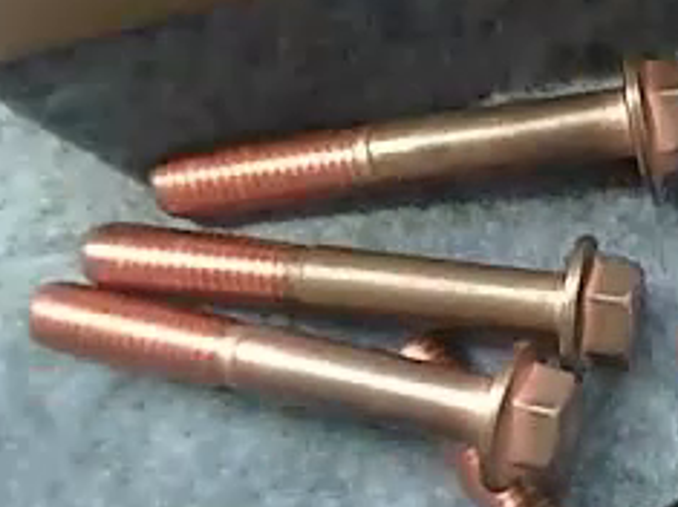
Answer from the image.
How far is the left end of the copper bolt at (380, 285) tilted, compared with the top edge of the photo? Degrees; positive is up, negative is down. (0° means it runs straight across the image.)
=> 7
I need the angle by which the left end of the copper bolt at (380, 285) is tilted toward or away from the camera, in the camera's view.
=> 23° away from the camera
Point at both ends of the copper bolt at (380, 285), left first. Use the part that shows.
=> (82, 249) and (639, 315)
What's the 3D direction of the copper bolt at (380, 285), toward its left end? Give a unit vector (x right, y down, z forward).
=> (-0.91, -0.11, 0.41)
